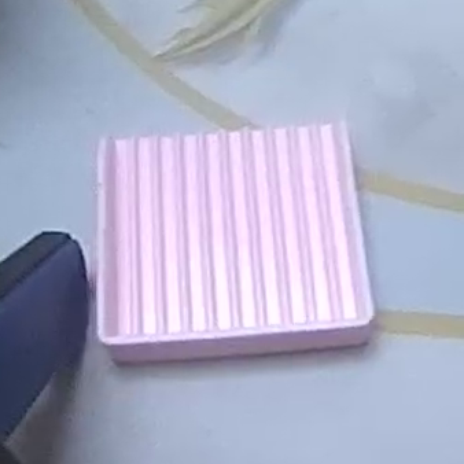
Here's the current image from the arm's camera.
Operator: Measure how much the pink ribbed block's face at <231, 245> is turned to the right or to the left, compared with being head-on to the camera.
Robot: Left by 6°
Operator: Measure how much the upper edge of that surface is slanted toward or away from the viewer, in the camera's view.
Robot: Away by 28°
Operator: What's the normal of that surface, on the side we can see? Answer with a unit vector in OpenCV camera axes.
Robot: x=-0.09, y=-0.48, z=-0.87
